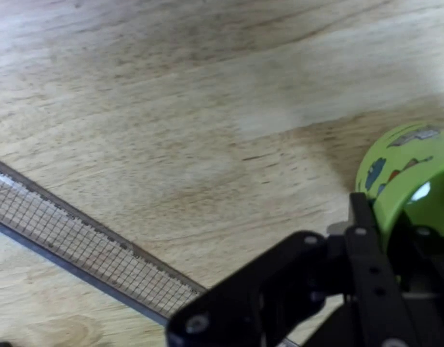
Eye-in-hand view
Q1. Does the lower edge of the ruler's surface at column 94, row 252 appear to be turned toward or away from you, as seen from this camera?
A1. away

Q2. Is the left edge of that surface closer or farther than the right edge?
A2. farther

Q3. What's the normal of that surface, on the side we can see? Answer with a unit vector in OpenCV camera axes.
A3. x=-0.20, y=0.33, z=-0.92

